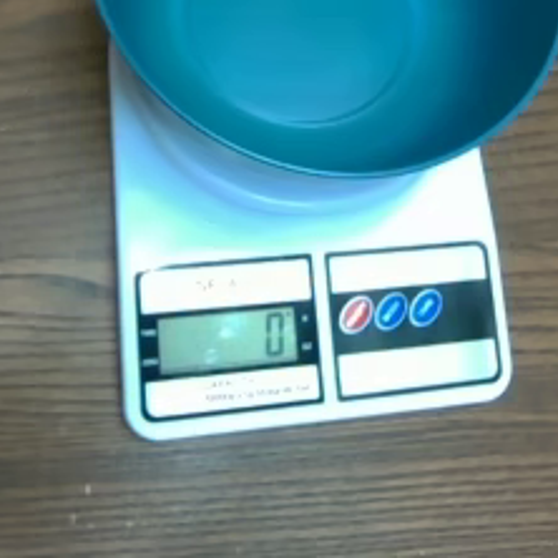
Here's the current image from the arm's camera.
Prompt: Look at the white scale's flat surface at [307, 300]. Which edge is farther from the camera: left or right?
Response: Right.

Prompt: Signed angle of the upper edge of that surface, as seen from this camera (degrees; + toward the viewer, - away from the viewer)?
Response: 0

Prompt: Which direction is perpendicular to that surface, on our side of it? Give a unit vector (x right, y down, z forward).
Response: [0.19, -0.03, -0.98]

